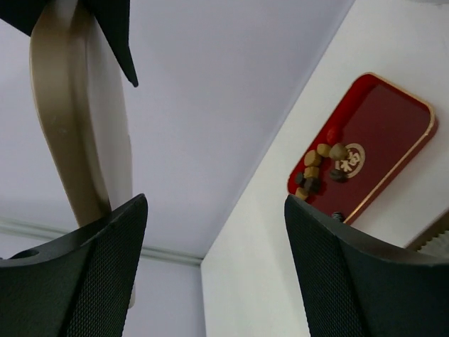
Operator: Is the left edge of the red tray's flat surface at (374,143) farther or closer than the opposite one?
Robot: Farther.
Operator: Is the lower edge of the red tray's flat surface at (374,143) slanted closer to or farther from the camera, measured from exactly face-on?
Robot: Closer to the camera.
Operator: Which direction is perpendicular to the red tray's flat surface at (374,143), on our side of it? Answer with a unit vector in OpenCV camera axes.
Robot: (-0.91, -0.27, -0.32)
